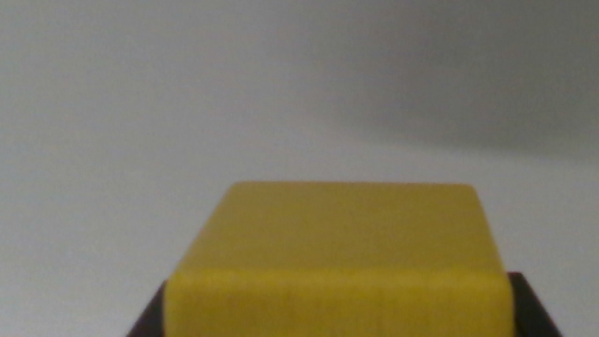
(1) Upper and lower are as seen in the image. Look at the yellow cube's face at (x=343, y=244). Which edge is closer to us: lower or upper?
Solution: the lower edge
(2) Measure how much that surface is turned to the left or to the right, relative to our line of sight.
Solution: 0 degrees
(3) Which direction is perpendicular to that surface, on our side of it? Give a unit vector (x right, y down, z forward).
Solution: [-0.01, -0.97, -0.24]
